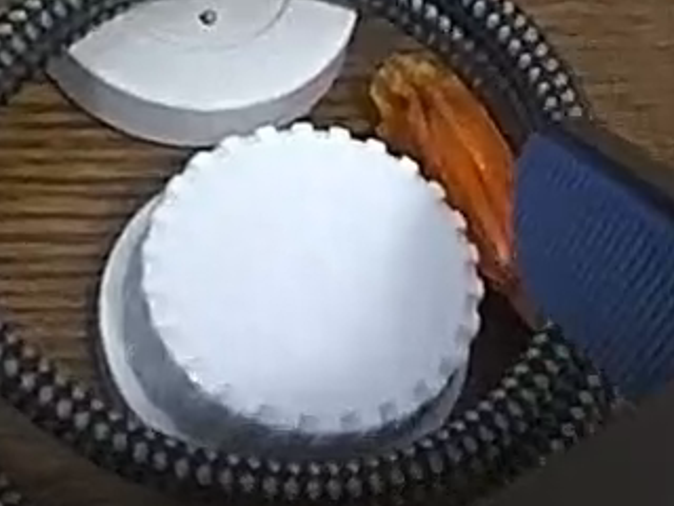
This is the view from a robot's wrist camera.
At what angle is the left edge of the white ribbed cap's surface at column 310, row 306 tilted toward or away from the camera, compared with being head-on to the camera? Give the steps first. Normal (right, down, forward): [0.26, -0.46, -0.85]
Result: 16° toward the camera.
